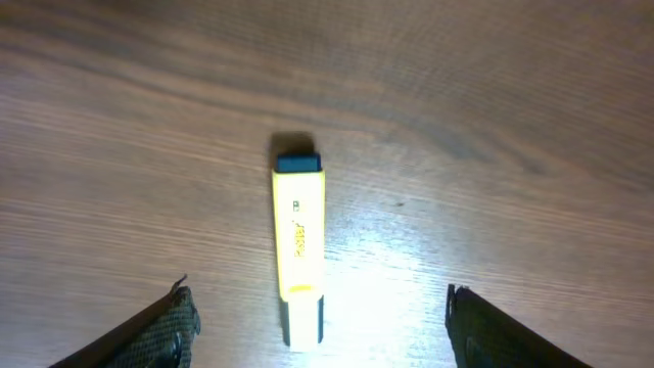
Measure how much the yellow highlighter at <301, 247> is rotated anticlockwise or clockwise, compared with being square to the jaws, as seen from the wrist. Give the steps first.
Ends: upper <299, 153>; lower <303, 351>
Axis, lower to upper (right, down, forward): (0.01, -0.94, -0.33)
Fingers: (0.00, -0.42, 0.91)
Result: 0°

